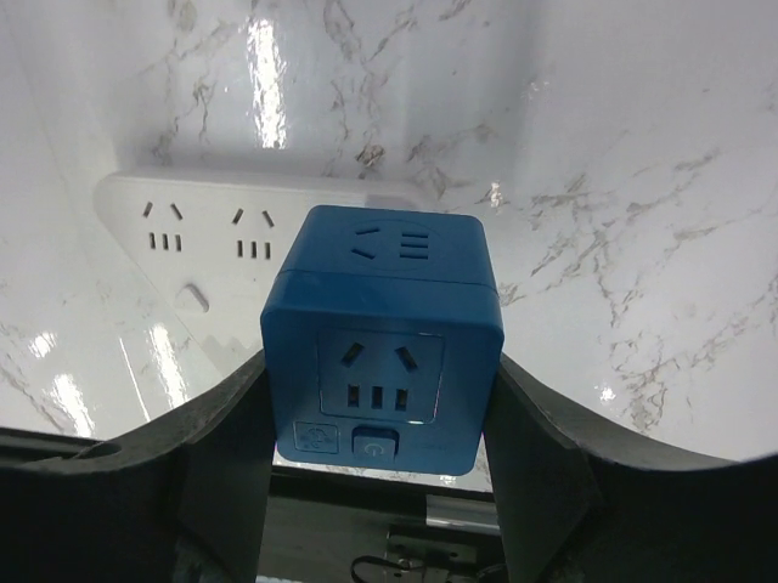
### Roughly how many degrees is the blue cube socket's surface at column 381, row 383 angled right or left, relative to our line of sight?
left by 5°

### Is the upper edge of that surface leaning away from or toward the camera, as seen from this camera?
toward the camera

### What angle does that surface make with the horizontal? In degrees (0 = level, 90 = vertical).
4°

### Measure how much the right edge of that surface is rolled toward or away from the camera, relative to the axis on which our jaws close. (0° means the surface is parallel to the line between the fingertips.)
toward the camera by 4°

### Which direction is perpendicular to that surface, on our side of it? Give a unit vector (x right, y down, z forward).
x=-0.06, y=0.52, z=-0.85

